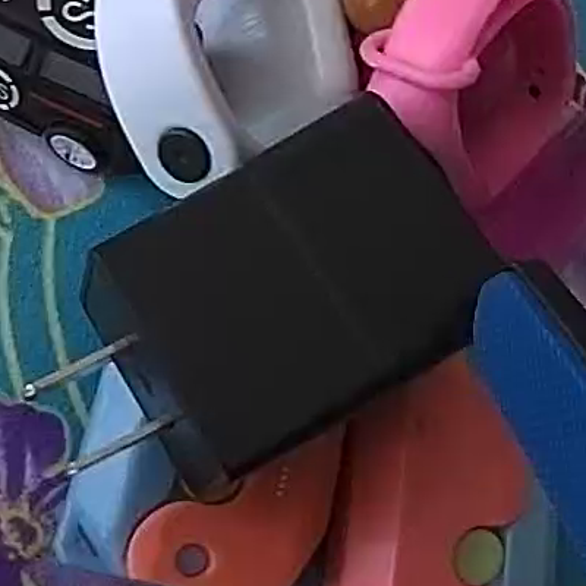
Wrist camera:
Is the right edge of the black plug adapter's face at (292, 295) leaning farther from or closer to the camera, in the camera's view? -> Farther
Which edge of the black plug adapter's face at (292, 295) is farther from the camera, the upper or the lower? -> Upper
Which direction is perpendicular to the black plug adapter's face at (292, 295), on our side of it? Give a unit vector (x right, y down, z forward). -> (0.22, -0.27, -0.94)
